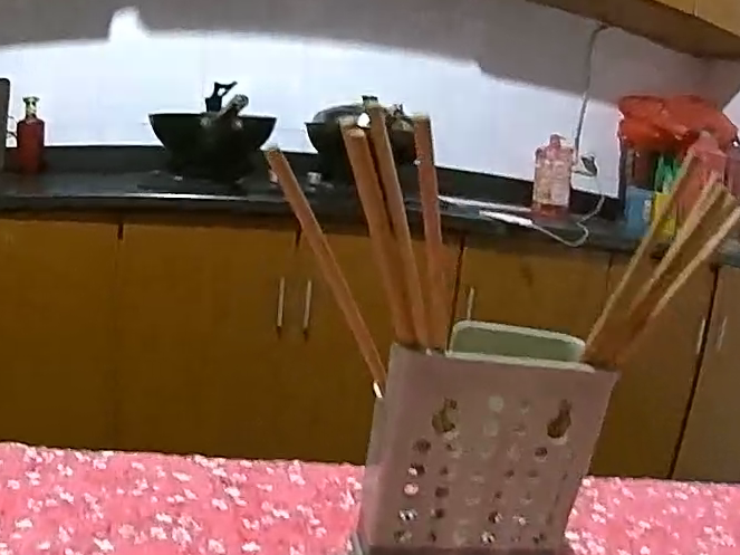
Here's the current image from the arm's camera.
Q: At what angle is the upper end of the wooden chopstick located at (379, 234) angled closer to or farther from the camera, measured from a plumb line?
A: 25° closer
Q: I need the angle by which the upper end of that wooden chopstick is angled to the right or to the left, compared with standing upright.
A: 19° left
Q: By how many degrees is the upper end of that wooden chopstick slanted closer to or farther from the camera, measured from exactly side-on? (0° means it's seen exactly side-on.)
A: 30° closer
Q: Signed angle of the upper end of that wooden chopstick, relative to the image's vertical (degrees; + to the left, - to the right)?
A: 13
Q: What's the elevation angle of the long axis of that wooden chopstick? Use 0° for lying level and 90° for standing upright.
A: 60°
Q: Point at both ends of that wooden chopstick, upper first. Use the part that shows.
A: (351, 123) and (404, 347)
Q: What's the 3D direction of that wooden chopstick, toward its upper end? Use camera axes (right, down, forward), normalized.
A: (-0.20, -0.82, -0.53)
